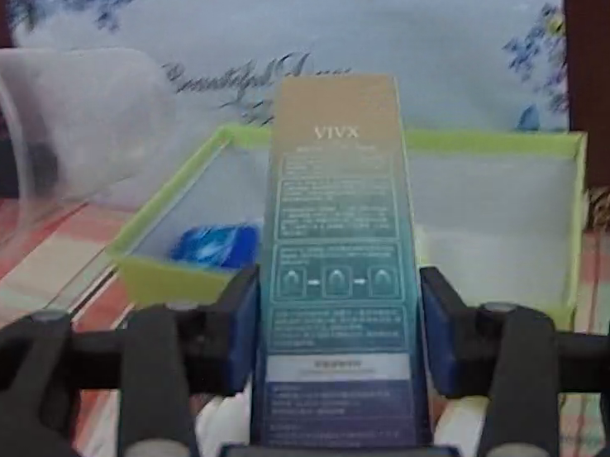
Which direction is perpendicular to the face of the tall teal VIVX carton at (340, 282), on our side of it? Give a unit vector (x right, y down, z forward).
x=-0.09, y=-0.60, z=-0.79
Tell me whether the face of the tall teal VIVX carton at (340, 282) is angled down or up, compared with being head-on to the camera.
up
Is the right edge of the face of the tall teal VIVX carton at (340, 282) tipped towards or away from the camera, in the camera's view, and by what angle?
3 deg towards
